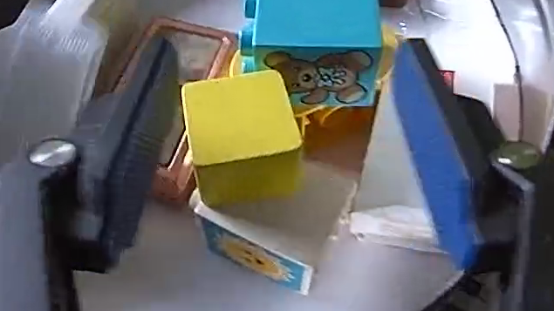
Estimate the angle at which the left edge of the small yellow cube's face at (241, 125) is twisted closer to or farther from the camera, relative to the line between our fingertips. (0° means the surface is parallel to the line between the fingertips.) 1 deg closer to the camera
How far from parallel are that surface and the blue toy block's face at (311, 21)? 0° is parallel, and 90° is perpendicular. 2 deg
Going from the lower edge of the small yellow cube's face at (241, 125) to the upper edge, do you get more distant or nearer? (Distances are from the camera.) more distant
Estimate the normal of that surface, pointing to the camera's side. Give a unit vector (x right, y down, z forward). (0.01, -0.44, -0.90)
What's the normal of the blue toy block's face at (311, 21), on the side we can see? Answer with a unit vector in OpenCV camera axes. (-0.01, -0.44, -0.90)
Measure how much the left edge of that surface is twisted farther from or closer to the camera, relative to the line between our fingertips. 1 deg farther from the camera
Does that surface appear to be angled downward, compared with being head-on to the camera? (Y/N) N
